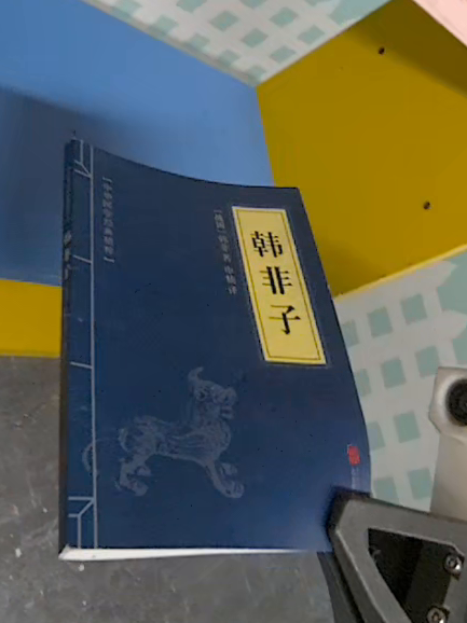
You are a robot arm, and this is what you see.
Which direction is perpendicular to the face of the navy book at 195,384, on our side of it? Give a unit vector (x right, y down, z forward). (0.39, -0.52, -0.76)
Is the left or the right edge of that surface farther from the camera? Right.
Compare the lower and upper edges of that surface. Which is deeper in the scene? Upper.
